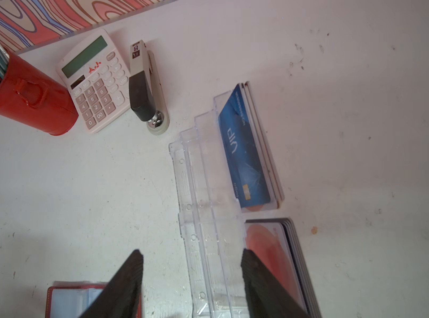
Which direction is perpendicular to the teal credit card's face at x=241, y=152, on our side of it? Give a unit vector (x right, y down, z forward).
x=-0.92, y=0.08, z=-0.39
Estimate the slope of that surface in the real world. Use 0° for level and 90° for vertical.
59 degrees.
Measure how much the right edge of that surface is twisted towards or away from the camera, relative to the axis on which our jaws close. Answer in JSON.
{"direction": "towards", "degrees": 75}
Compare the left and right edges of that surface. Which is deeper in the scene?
Left.
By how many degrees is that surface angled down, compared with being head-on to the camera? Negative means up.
7
